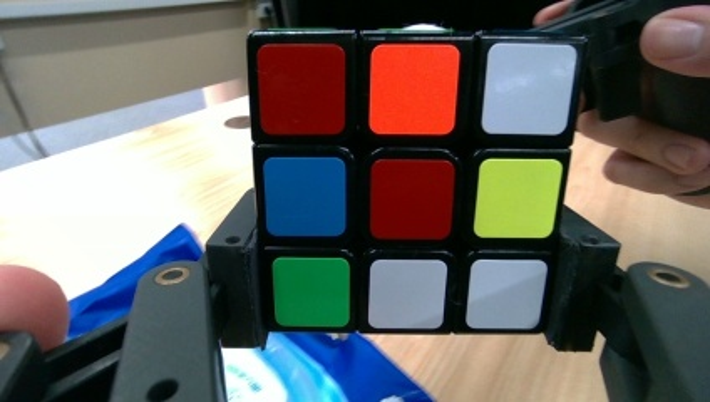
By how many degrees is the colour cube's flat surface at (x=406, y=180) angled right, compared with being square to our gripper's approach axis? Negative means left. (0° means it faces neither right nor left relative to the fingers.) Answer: -1
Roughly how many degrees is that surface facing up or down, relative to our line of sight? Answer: 11° down
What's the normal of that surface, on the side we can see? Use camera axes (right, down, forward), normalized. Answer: (-0.02, 0.25, -0.97)
